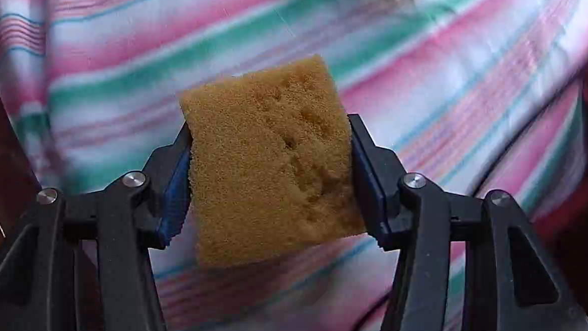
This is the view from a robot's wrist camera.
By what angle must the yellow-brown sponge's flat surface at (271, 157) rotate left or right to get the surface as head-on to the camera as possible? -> turn it left by 6°
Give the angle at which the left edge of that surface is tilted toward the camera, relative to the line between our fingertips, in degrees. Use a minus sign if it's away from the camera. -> 5
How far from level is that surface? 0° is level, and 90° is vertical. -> 10°
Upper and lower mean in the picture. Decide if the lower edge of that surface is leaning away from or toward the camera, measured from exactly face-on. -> toward
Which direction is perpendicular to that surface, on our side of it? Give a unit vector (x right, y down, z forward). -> x=0.16, y=-0.31, z=-0.94
